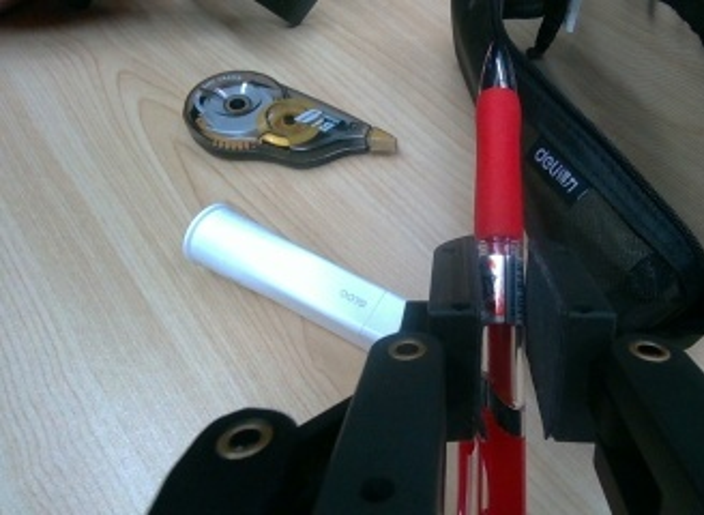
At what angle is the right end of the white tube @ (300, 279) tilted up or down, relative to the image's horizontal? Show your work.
Ends: right (397, 331); left (191, 222)
Result: down by 28 deg

